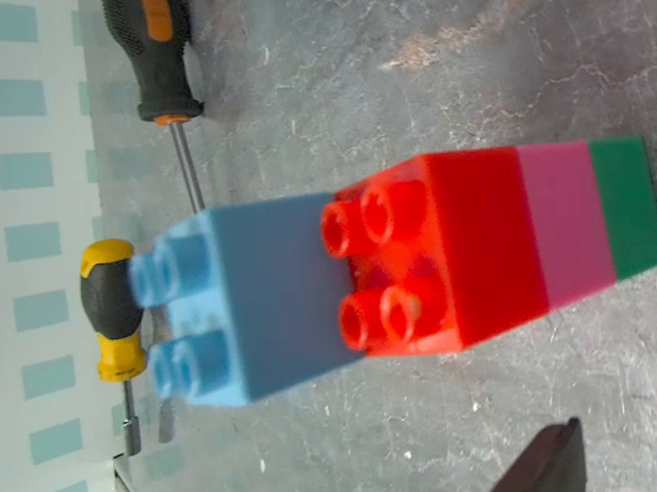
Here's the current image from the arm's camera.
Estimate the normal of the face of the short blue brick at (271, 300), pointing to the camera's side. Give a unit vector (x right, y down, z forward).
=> (0.22, -0.14, -0.97)
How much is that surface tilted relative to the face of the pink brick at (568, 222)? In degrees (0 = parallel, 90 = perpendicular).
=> 6 degrees
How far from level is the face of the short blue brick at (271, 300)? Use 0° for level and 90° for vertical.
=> 83 degrees
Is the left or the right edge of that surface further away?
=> the right edge
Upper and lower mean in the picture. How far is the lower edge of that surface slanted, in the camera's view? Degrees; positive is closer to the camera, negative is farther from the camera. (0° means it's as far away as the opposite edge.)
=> 4
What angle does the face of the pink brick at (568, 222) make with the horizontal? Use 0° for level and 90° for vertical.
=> 89 degrees
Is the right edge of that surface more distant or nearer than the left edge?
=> more distant
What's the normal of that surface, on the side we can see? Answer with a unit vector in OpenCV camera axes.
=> (0.32, -0.13, -0.94)
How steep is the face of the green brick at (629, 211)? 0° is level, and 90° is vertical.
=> 89 degrees
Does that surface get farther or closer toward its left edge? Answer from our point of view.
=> closer
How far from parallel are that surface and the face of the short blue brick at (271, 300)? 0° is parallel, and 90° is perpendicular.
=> 6 degrees
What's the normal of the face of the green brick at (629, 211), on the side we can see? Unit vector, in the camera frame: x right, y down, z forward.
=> (0.32, -0.12, -0.94)
